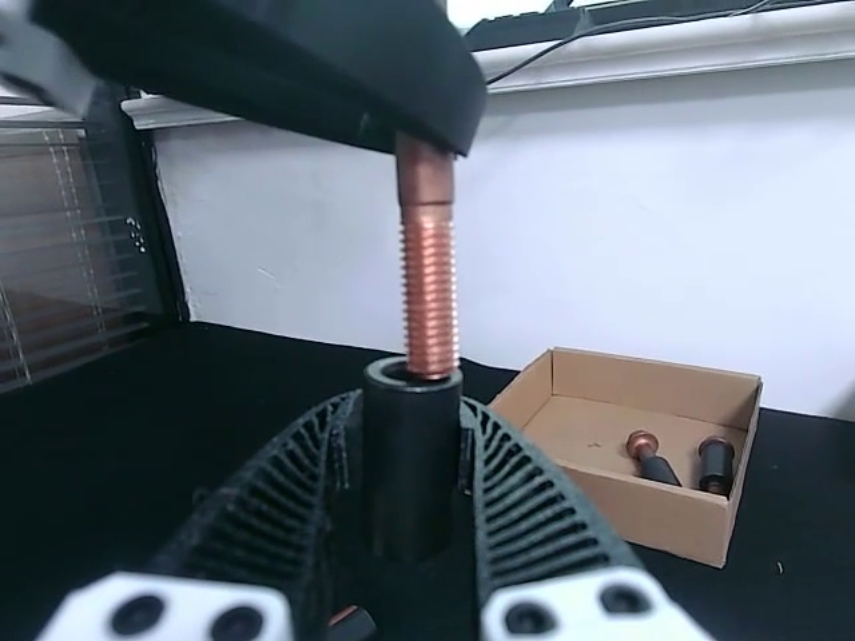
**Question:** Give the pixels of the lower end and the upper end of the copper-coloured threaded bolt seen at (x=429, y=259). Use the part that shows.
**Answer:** (x=431, y=378) and (x=427, y=134)

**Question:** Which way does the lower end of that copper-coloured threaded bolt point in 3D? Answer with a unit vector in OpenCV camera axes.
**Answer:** x=0.02, y=0.95, z=0.32

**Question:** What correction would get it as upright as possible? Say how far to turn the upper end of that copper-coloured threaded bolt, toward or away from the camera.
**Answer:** Turn it toward the camera by 1 deg

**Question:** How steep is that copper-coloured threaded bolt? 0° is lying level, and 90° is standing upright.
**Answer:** 85 deg

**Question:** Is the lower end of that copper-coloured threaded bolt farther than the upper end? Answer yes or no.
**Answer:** Yes

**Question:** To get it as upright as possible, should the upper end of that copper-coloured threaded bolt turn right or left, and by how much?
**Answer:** Turn it left by 5 deg

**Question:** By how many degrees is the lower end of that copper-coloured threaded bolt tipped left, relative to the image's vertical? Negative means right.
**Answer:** -1

